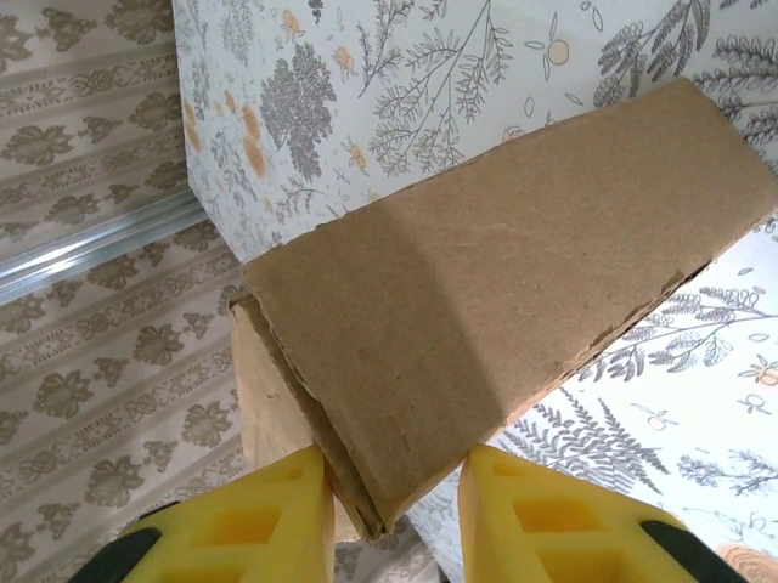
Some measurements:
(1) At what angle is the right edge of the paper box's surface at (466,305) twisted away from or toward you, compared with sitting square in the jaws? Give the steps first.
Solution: Normal (right, down, forward): (0.27, -0.34, -0.90)
Line between the fingertips: (1.00, -0.02, -0.01)
Result: Away by 16°
